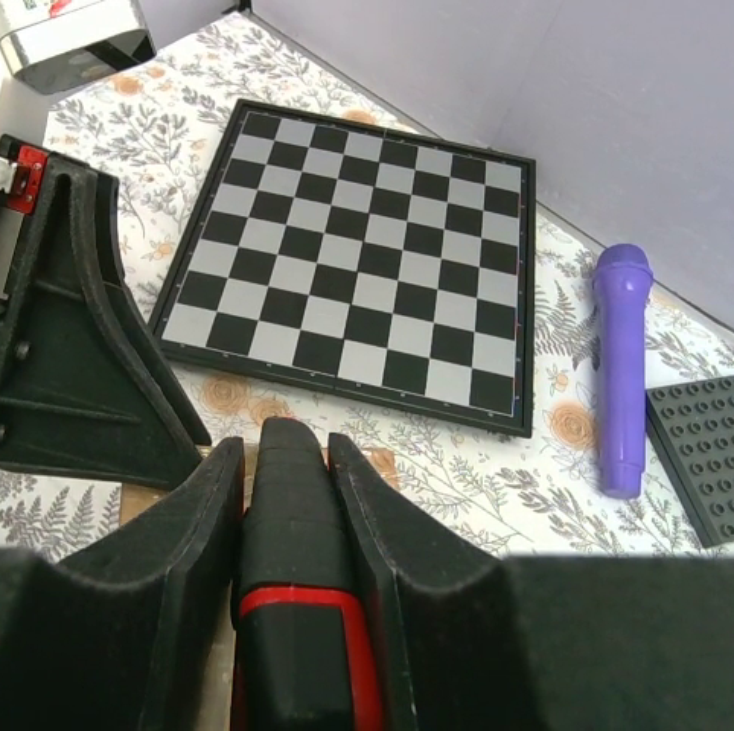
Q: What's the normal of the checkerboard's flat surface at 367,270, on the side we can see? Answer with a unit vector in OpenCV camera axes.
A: (0.18, -0.48, -0.86)
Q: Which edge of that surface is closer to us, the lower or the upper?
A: Lower
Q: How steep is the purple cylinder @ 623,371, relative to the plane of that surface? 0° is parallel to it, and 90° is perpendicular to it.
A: 4°
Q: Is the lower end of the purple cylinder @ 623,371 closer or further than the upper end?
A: Closer
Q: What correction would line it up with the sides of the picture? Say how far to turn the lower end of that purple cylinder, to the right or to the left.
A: Turn it right by 1°
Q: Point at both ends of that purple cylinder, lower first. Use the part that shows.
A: 620,497 and 624,243
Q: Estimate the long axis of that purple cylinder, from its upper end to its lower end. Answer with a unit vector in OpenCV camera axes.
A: (-0.19, 0.87, -0.46)
